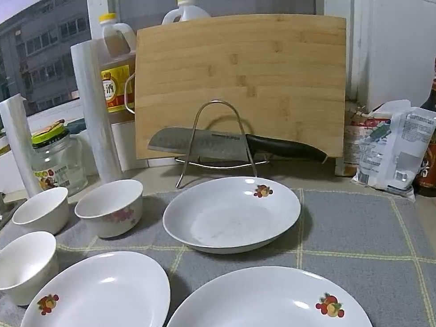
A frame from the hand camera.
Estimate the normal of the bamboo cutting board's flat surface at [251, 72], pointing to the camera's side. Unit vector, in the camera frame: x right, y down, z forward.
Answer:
x=-0.22, y=0.07, z=-0.97
